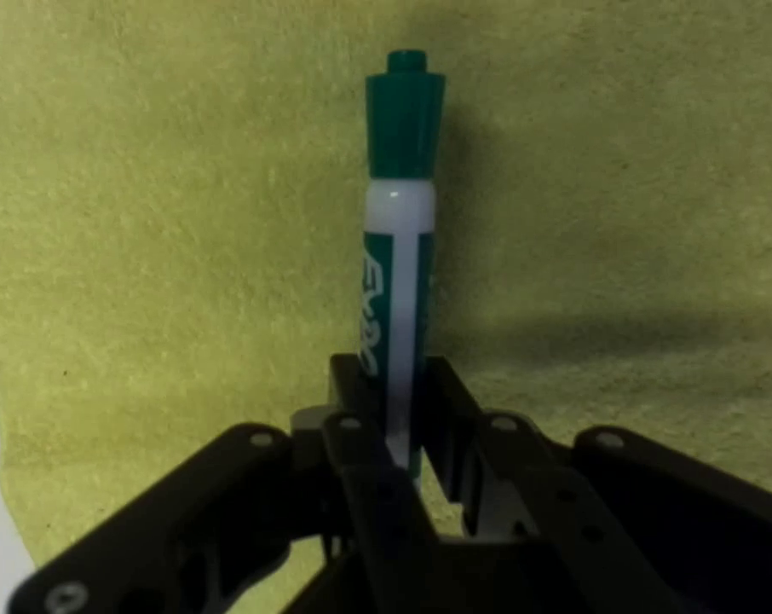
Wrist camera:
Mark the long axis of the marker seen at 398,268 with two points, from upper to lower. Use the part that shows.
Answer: 404,50 and 392,476
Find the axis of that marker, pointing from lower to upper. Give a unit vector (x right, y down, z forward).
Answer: [0.02, -0.99, -0.14]
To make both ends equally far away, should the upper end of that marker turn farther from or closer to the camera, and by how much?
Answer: Turn it farther from the camera by 5 degrees.
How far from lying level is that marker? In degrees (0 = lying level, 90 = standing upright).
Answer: 3 degrees.
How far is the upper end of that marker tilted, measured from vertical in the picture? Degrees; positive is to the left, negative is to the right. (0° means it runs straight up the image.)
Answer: -2
